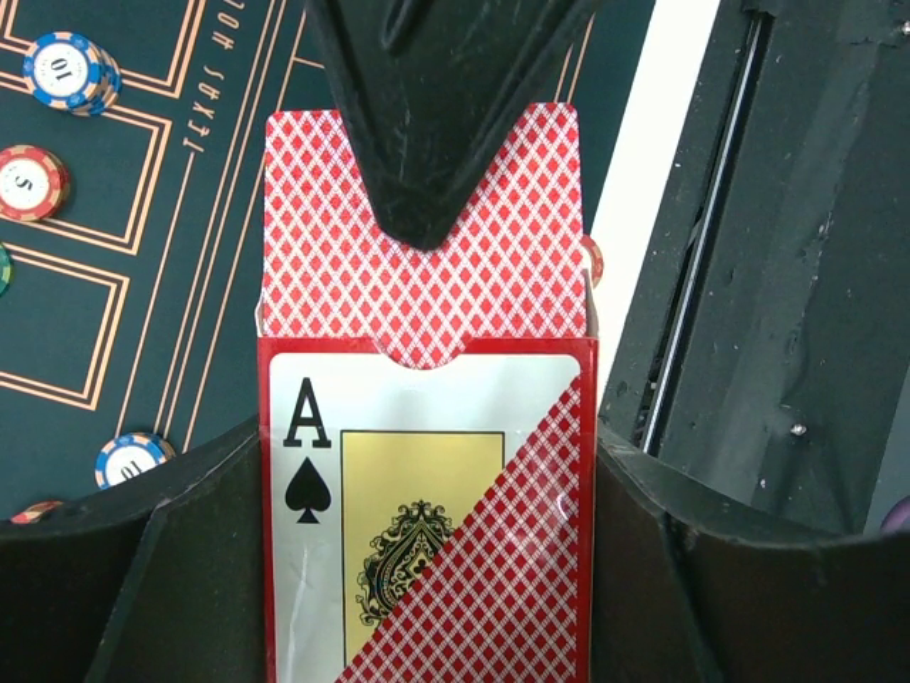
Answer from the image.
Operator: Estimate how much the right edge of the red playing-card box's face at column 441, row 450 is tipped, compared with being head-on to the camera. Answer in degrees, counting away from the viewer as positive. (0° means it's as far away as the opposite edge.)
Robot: -3
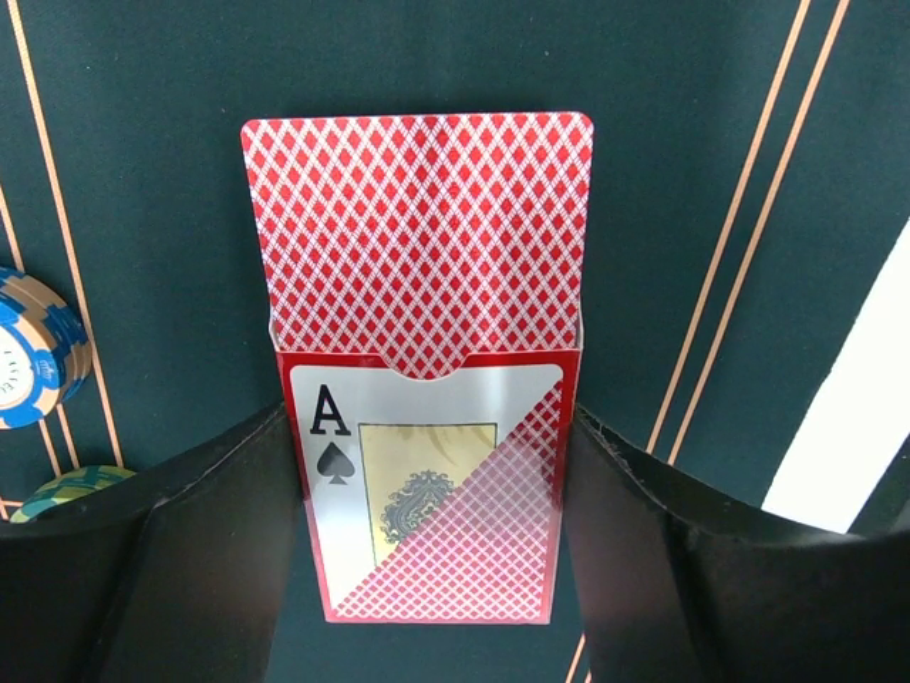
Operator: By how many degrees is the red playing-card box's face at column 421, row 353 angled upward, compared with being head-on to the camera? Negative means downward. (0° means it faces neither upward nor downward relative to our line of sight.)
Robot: -27
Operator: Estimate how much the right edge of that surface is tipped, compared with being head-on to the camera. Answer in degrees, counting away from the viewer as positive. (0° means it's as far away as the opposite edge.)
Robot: -5
